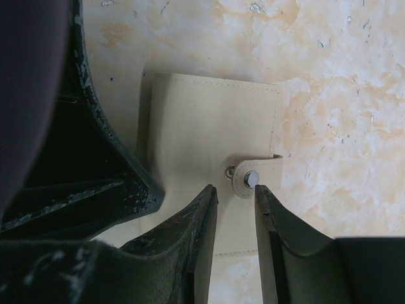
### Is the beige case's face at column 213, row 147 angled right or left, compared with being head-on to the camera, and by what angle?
16° right

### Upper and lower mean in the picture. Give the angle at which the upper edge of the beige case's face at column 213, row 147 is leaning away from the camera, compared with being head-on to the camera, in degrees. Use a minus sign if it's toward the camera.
-11

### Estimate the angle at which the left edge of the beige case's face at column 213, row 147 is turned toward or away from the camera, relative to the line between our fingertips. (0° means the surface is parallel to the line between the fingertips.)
22° toward the camera

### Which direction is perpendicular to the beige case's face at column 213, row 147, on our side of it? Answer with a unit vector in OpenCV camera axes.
[0.24, 0.21, -0.95]

